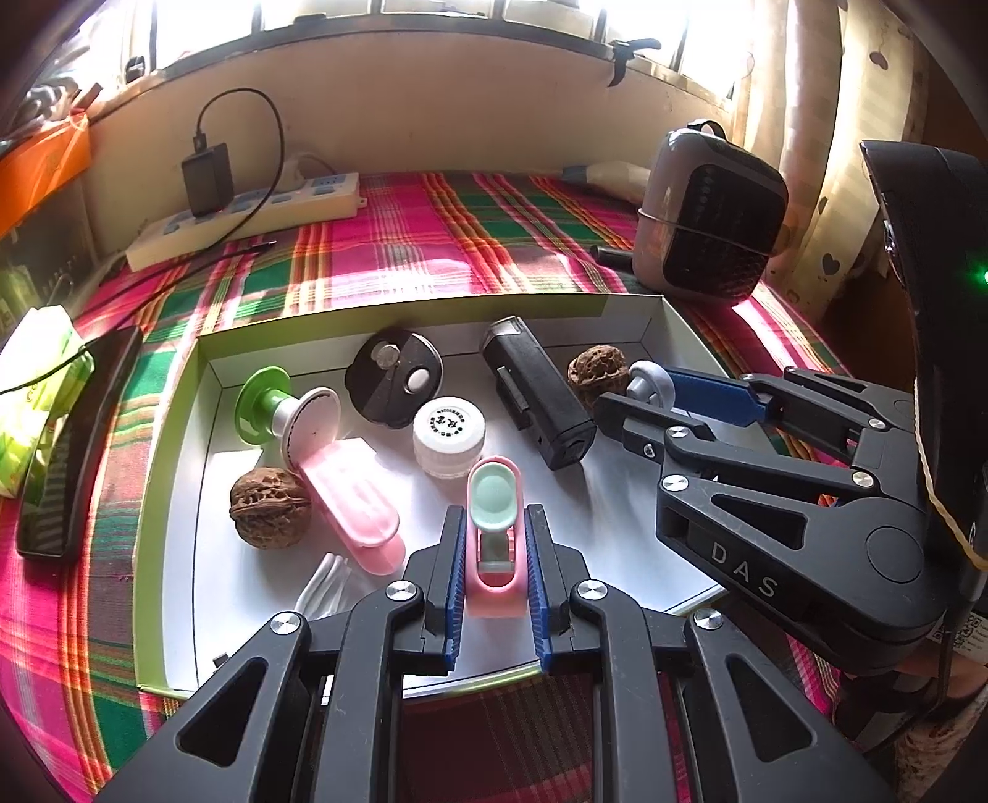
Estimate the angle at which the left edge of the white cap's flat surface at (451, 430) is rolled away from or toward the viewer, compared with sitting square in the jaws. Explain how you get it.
Normal (right, down, forward): (0.12, -0.63, -0.77)
Line between the fingertips: (1.00, 0.01, 0.02)
Result: 6 degrees toward the viewer

